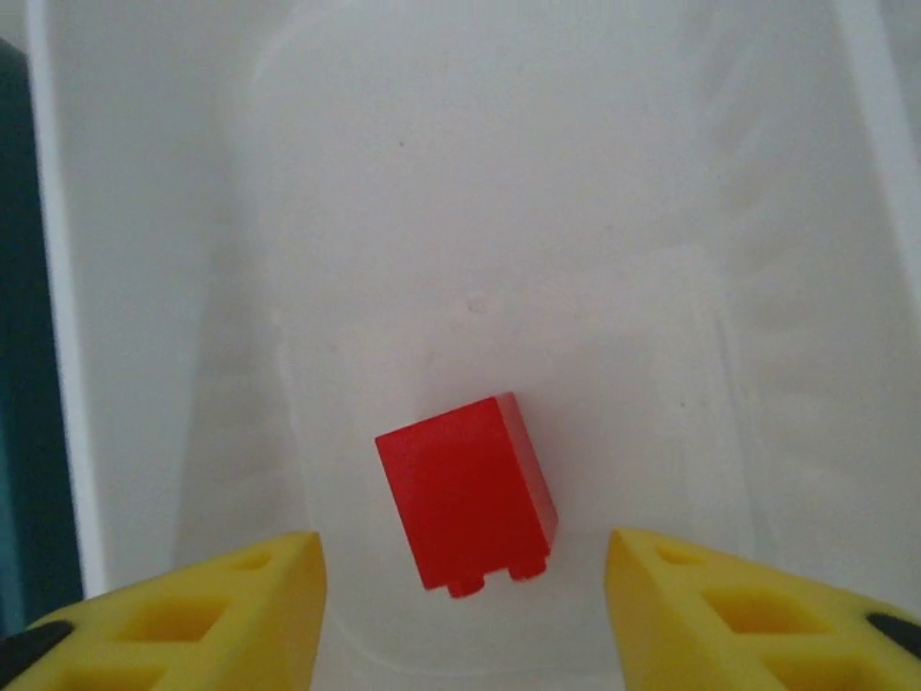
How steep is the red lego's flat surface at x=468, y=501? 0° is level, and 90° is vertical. 2°
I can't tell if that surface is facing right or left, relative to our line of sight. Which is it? Left
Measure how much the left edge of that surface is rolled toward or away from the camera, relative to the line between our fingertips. Away by 12°
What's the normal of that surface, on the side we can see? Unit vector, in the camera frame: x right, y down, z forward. x=-0.21, y=-0.01, z=-0.98
